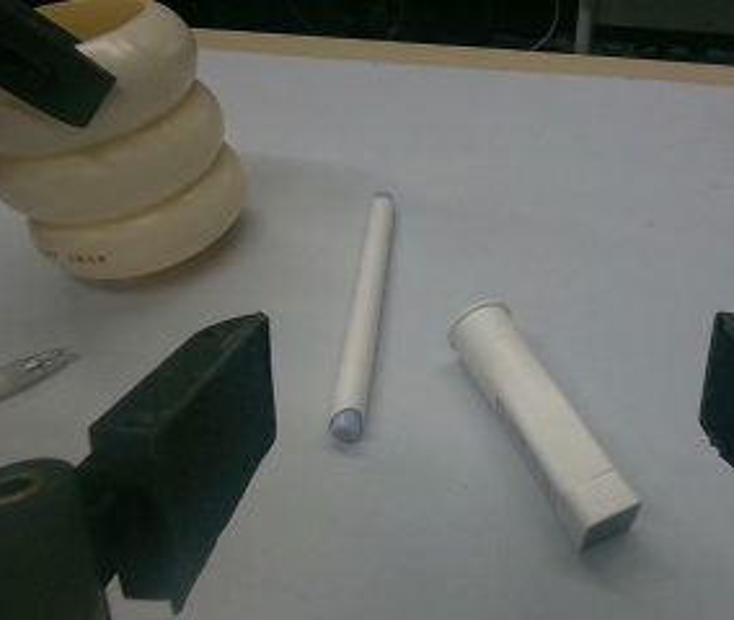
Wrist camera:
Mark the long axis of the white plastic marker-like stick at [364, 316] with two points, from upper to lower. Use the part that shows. [385, 193] and [344, 441]
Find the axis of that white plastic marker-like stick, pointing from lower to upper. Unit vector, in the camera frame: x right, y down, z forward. x=0.11, y=-0.70, z=0.71
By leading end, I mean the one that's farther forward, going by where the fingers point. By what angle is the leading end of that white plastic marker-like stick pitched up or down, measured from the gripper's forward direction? 27° up
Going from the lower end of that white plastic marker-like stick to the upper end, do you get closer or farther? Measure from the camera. Farther
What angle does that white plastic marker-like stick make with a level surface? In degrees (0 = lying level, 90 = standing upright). 1°
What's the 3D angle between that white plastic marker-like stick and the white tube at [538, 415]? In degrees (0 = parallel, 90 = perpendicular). 25°
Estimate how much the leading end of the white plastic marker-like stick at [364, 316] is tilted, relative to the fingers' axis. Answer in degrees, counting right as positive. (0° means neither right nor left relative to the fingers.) 2
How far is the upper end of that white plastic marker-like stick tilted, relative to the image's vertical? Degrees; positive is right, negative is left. 9
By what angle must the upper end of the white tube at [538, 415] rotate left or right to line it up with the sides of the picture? Turn it 35° right
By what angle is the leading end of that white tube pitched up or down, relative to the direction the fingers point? 26° up
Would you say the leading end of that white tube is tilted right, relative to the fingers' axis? No
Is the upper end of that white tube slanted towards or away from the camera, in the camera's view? Away
